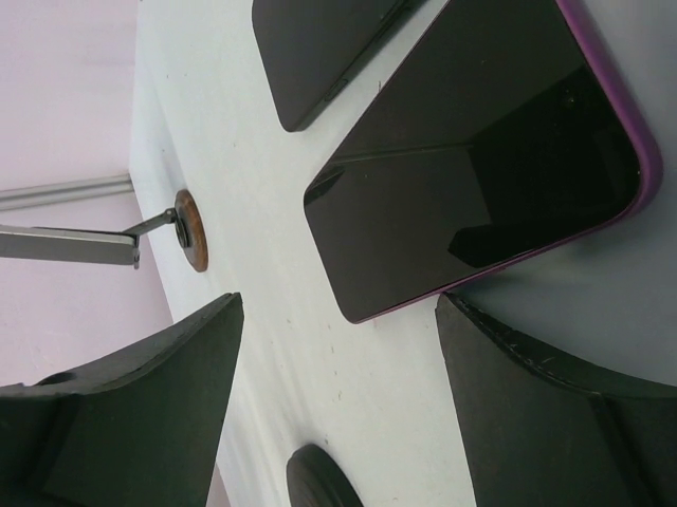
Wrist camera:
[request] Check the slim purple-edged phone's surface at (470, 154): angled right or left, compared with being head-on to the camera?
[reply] left
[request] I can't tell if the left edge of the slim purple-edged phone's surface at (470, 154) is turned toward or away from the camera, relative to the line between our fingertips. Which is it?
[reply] away
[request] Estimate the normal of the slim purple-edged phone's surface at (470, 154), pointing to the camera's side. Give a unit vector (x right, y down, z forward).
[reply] x=-0.85, y=0.23, z=-0.48
